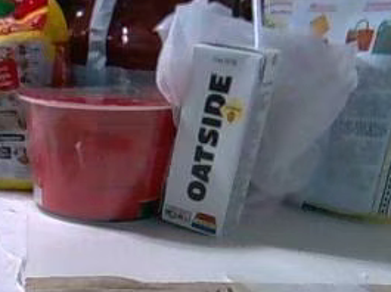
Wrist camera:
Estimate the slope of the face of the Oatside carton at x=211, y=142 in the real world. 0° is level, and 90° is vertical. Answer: 88°
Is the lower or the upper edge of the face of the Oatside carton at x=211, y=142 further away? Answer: lower
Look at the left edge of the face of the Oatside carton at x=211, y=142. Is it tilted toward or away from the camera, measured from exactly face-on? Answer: away
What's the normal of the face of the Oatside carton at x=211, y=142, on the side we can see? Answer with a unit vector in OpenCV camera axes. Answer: [-0.43, 0.16, -0.89]
